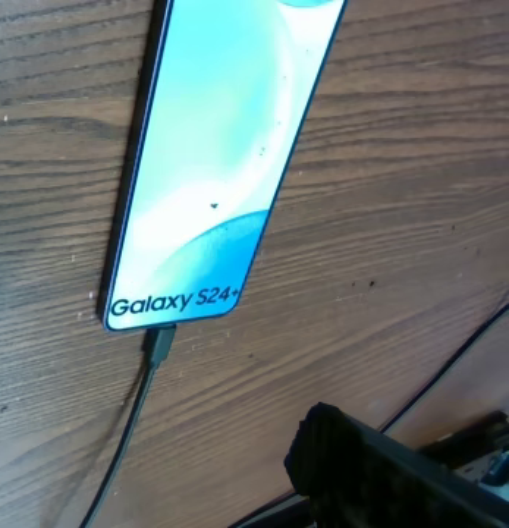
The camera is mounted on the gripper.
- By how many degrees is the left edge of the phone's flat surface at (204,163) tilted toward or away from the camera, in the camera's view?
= toward the camera by 38 degrees
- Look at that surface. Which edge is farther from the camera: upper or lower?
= the lower edge
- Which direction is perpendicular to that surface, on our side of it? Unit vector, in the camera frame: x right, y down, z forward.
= (0.63, 0.49, -0.60)
